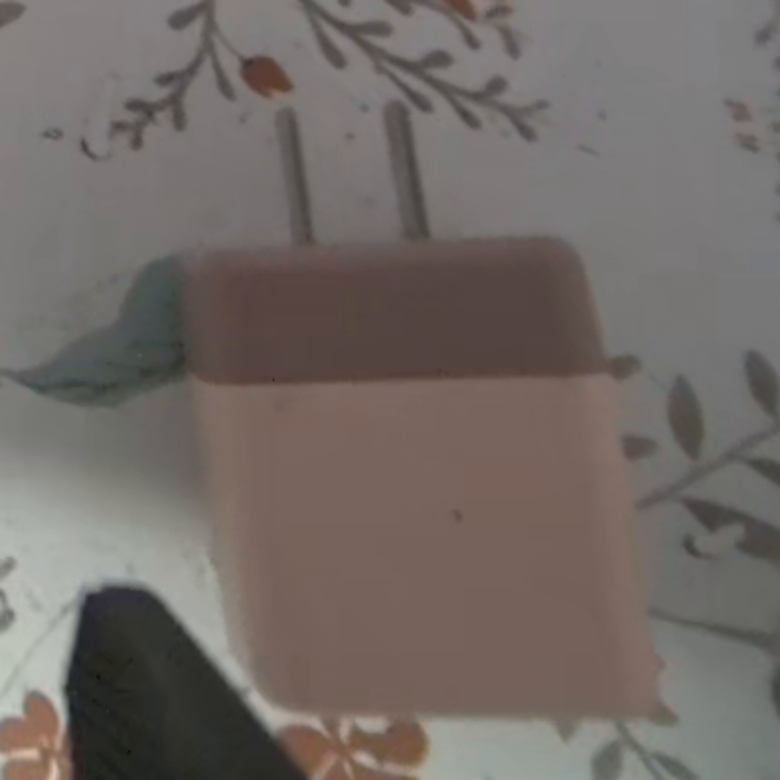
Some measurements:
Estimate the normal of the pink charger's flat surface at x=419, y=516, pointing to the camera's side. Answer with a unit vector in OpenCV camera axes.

(0.25, 0.20, -0.95)

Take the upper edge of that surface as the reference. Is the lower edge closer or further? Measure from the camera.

Further.

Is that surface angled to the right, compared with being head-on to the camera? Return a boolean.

True

